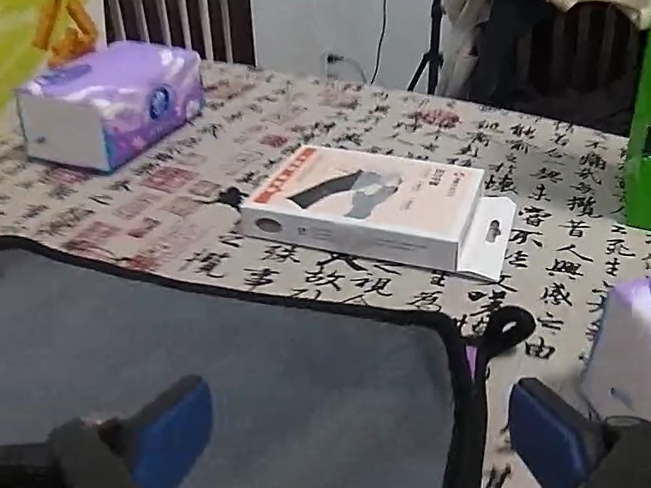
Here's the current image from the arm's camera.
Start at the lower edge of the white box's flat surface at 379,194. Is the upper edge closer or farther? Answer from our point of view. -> farther
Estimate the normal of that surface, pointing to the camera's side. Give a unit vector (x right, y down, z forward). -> [-0.03, -0.84, -0.54]
